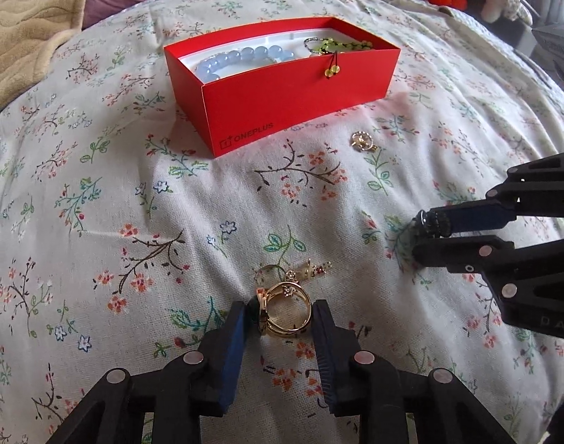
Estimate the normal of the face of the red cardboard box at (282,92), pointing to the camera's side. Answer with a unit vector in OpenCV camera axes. (0.54, 0.72, -0.43)
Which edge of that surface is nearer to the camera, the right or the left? Left.
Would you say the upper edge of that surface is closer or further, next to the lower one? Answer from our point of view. Closer.
